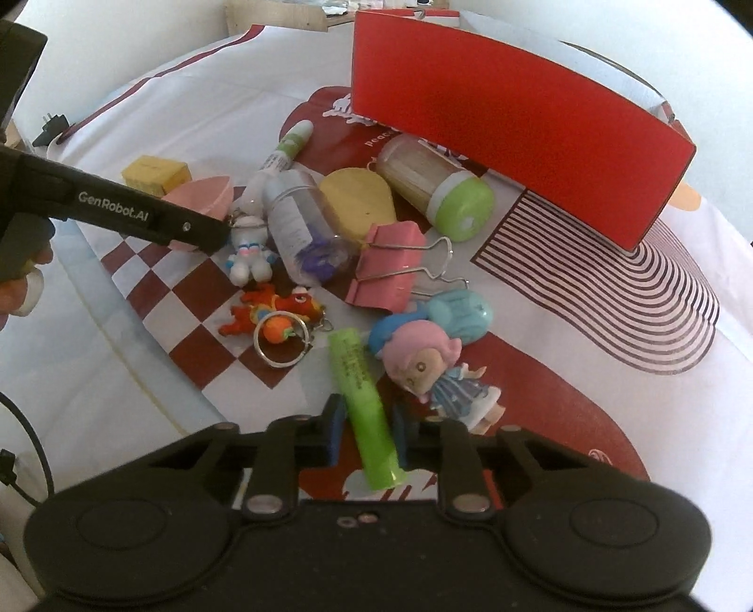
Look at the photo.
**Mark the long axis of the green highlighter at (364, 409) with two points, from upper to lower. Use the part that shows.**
(339, 329) and (390, 488)

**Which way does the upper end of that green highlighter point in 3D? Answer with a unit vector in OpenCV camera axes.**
[-0.29, -0.66, 0.69]

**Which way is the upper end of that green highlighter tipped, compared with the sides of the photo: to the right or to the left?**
Left

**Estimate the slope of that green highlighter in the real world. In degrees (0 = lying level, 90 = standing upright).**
14 degrees

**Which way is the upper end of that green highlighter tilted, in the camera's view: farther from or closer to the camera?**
Farther

